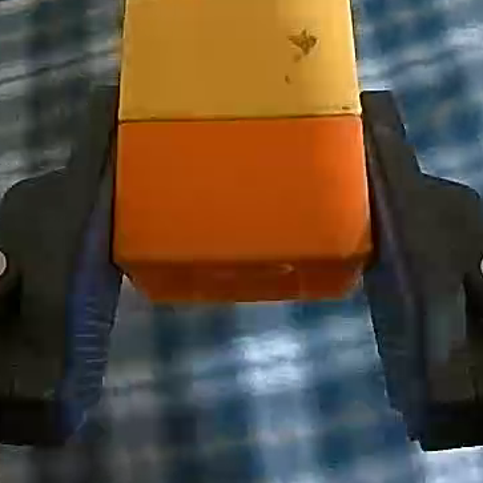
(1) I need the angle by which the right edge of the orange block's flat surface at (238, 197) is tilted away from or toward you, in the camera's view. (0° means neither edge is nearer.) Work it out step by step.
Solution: Normal (right, down, forward): x=-0.04, y=-0.24, z=-0.97
Result: 2° toward me
